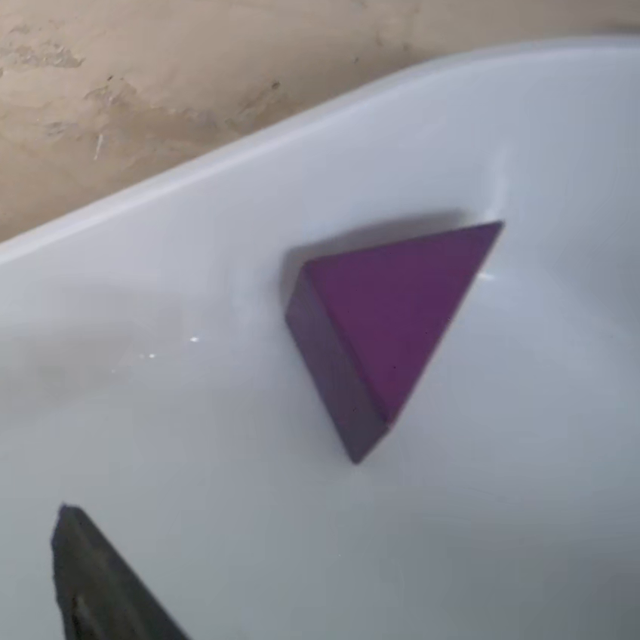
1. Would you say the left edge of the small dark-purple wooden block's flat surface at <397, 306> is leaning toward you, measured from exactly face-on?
yes
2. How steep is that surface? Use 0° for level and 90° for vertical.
2 degrees
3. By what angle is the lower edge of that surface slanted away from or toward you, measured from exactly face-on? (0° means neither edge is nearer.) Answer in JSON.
{"direction": "toward", "degrees": 23}
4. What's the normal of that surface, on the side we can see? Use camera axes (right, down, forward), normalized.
[0.20, -0.35, -0.91]
